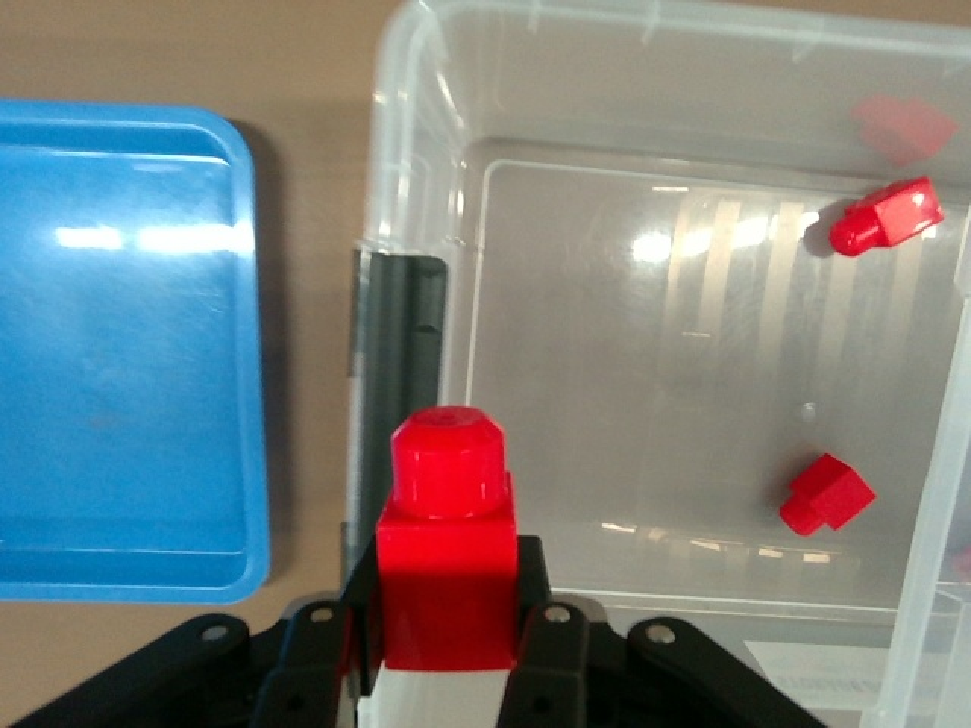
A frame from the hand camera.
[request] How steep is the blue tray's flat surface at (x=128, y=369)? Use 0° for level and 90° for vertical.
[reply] 1 deg.
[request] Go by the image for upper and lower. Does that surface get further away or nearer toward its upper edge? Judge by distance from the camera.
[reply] Nearer.
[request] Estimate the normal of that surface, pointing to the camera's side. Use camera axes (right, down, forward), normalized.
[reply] x=0.00, y=0.18, z=-0.98
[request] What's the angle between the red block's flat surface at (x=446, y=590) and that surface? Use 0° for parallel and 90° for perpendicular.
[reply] 7 deg.
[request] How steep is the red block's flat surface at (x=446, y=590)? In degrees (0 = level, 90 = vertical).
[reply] 7 deg.
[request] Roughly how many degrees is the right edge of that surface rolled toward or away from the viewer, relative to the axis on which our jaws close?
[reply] 1 deg toward the viewer.
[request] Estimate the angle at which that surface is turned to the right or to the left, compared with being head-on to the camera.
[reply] 6 deg to the left.
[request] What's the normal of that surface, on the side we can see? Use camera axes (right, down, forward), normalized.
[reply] x=-0.03, y=0.06, z=-1.00
